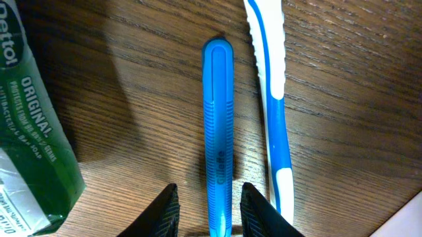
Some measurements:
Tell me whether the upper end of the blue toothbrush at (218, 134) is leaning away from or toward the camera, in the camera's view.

toward

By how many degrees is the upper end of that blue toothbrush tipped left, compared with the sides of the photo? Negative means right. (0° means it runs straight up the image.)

1

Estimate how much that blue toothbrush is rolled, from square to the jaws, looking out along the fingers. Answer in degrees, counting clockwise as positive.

-2

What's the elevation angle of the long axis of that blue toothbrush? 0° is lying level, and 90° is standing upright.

5°

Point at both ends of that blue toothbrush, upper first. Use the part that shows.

(217, 38) and (219, 236)

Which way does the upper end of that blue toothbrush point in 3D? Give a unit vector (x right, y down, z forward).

[-0.03, -0.93, -0.36]

